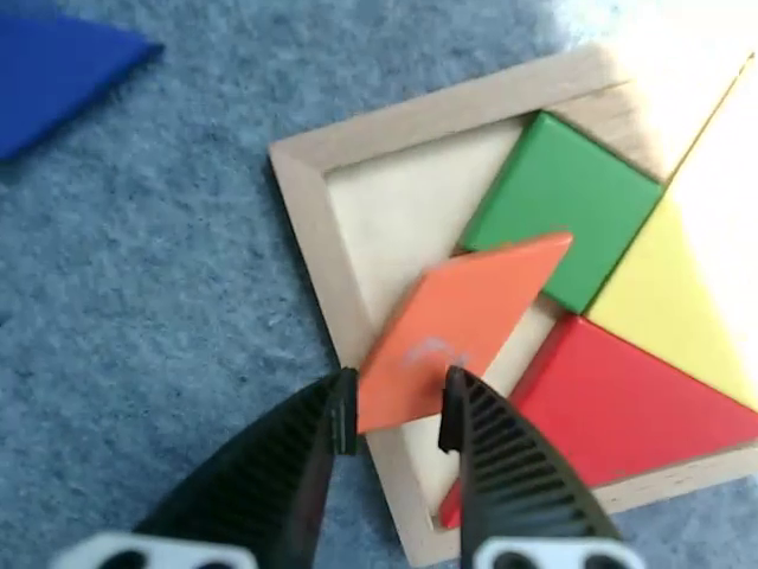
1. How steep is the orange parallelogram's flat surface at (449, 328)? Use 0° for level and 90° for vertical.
3°.
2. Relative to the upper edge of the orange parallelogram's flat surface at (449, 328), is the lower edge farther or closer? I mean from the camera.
Farther.
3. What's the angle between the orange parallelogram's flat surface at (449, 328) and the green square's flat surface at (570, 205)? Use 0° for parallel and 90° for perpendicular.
4°.
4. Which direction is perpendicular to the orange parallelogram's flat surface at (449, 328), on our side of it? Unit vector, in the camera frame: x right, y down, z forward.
x=0.01, y=0.30, z=-0.95
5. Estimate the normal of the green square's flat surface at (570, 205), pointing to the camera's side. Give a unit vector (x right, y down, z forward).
x=0.01, y=0.23, z=-0.97
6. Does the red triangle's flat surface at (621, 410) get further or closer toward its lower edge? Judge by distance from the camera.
Further.
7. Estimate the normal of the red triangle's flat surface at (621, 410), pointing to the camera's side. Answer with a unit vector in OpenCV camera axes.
x=0.02, y=0.26, z=-0.96
